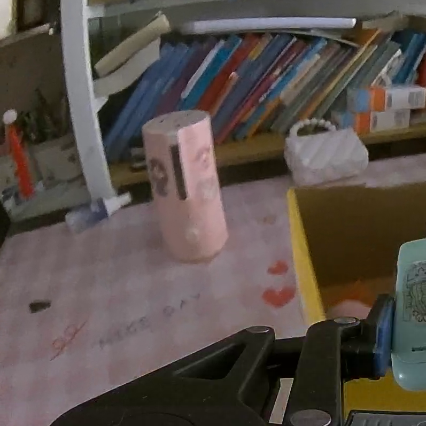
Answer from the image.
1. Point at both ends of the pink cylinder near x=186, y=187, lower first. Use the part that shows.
x=201, y=261 and x=175, y=112
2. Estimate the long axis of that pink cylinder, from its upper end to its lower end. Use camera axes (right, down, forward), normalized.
[0.16, 0.87, 0.46]
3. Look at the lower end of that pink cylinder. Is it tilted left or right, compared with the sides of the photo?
right
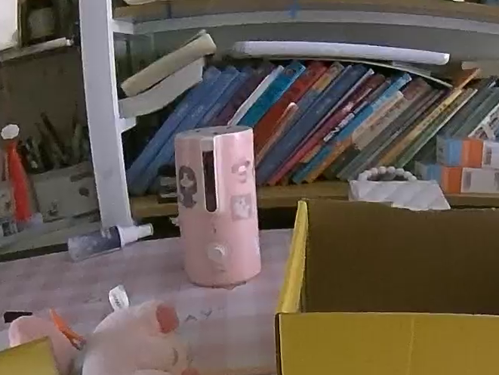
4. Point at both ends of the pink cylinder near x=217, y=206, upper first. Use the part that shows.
x=214, y=126 and x=222, y=287
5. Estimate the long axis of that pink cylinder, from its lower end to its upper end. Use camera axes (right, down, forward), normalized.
[-0.04, -0.97, -0.22]
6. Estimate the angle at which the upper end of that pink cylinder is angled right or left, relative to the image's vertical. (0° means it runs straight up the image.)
3 degrees left
